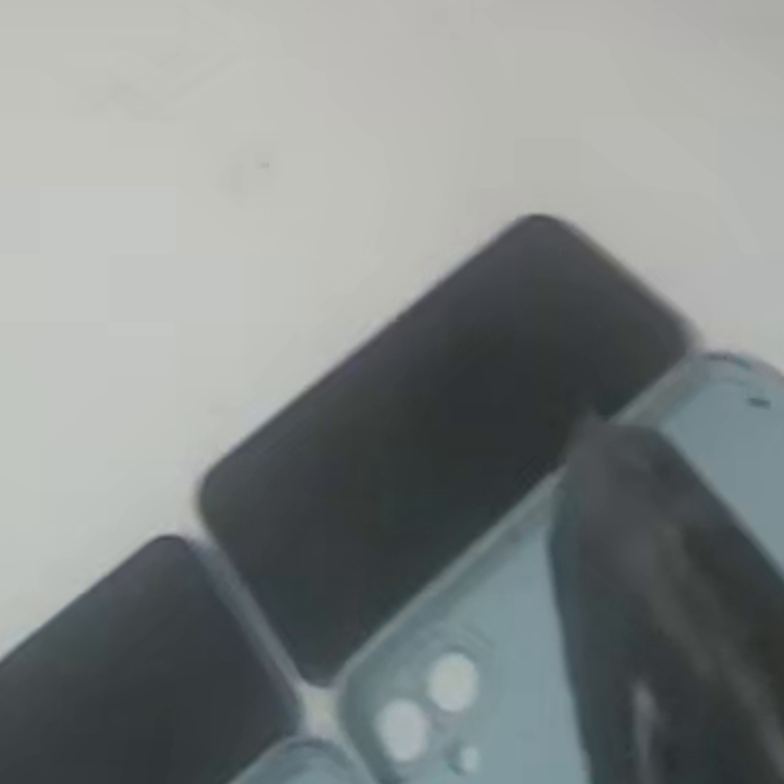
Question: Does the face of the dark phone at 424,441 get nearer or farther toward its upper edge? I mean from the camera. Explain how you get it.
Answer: Normal (right, down, forward): [-0.23, -0.58, -0.78]
Result: Farther.

